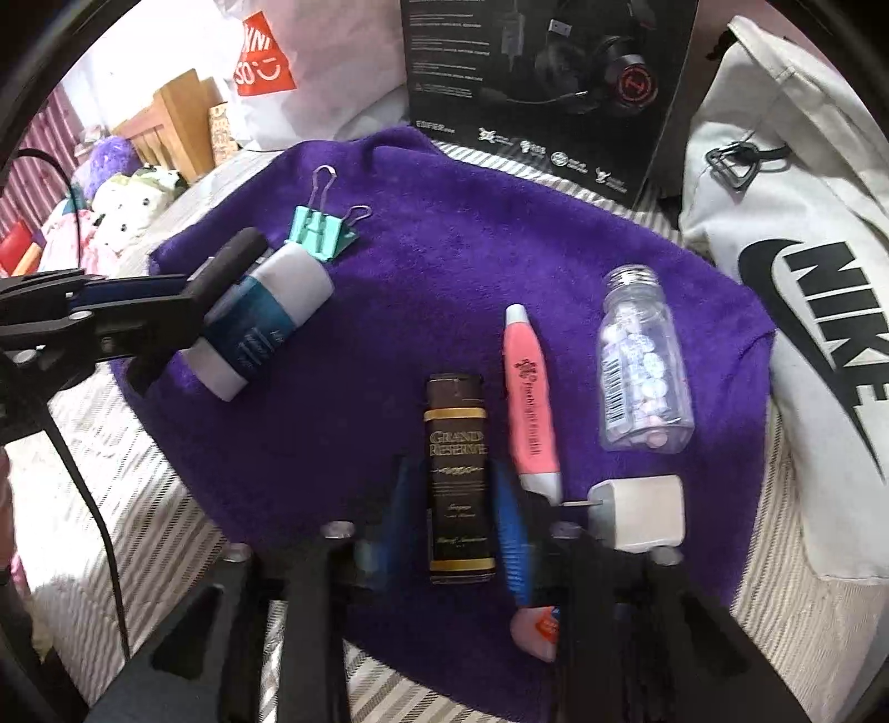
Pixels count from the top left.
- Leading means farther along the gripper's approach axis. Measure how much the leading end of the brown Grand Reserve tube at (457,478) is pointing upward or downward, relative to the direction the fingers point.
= upward by 49 degrees
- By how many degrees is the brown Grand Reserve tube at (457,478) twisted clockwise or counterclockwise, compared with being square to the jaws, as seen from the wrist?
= counterclockwise by 3 degrees
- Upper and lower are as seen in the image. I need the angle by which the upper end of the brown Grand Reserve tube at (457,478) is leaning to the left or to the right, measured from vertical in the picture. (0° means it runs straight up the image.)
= to the left by 2 degrees
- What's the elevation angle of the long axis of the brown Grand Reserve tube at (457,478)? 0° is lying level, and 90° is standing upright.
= 1 degree
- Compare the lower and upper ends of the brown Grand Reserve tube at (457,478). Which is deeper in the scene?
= the upper end
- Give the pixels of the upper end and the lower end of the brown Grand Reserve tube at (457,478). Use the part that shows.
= (452,373) and (461,582)
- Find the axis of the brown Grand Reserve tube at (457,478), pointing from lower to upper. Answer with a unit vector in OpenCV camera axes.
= (-0.03, -0.88, 0.48)
